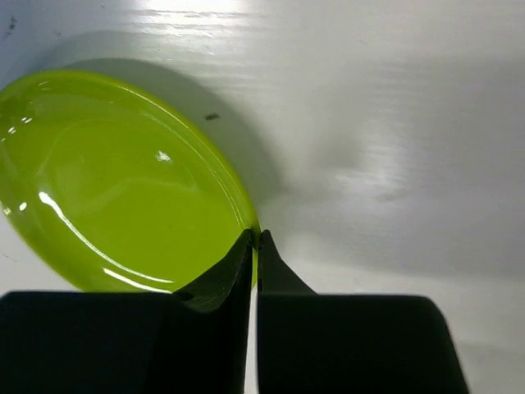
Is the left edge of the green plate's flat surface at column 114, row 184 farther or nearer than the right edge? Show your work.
Normal (right, down, forward): [-0.22, 0.50, -0.84]
Result: farther
